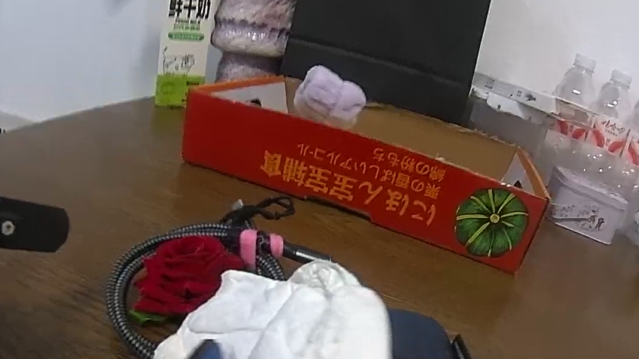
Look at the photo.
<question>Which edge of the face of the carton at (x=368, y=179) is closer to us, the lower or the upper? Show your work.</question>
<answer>Normal (right, down, forward): (-0.33, 0.29, -0.90)
Result: the upper edge</answer>
